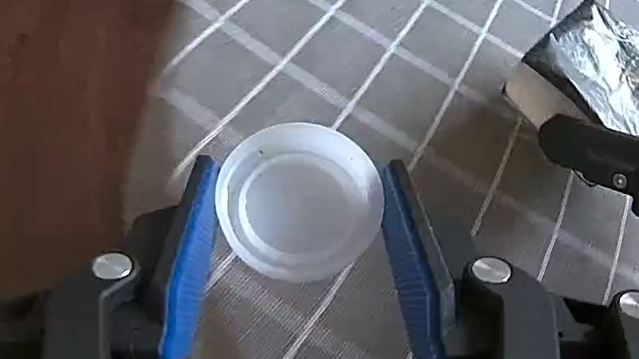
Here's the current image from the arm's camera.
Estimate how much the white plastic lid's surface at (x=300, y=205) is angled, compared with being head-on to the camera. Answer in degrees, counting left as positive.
-2
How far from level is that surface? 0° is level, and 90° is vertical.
11°
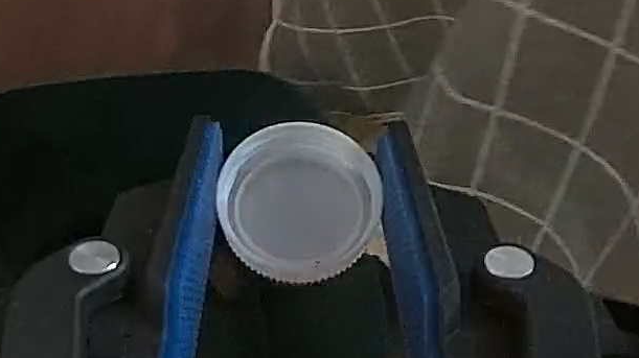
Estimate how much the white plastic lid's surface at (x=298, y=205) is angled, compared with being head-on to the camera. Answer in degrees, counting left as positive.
-5
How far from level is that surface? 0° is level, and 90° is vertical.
6°
